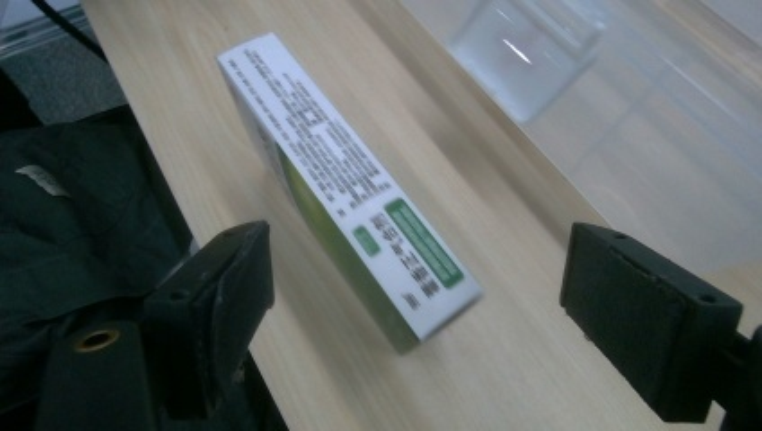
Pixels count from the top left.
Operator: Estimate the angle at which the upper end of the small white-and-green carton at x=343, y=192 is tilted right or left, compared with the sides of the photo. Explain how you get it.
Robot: Ends: upper x=236, y=44; lower x=441, y=327
Result: Left by 36 degrees.
